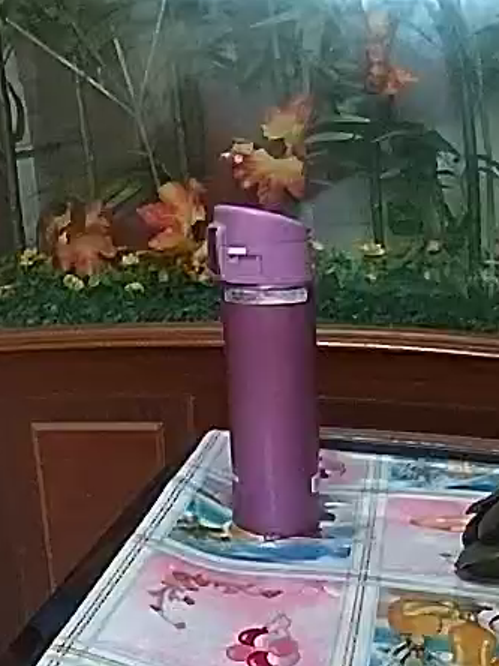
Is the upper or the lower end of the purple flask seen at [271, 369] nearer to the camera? the upper end
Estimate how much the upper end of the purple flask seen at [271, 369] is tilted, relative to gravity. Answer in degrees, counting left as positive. 5
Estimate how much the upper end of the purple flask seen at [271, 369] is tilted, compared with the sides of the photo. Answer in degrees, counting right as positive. -4
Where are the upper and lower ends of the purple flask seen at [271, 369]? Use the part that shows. [255, 203] and [279, 537]
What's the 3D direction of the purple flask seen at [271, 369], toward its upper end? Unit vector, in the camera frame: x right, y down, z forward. (-0.06, -0.98, -0.19)
